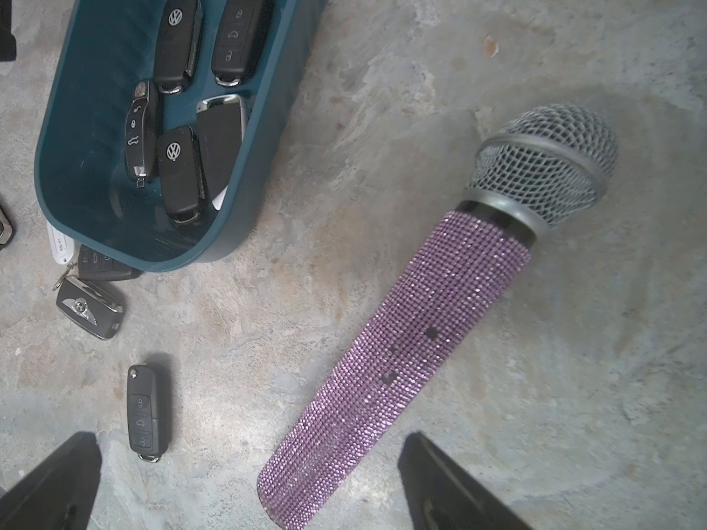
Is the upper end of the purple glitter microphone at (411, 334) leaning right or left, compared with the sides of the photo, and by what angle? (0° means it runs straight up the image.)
right by 39°
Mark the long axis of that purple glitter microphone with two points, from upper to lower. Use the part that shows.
(590, 110) and (267, 515)
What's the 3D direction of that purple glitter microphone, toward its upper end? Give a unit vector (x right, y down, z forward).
x=0.58, y=-0.81, z=-0.06
